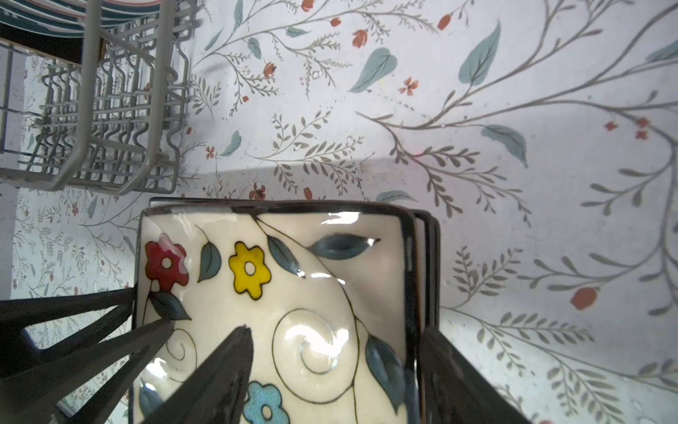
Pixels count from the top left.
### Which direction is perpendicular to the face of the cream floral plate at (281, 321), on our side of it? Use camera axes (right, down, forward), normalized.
[-0.41, 0.01, -0.91]

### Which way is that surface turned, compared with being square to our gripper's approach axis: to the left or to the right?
to the left

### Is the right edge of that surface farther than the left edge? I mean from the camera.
no

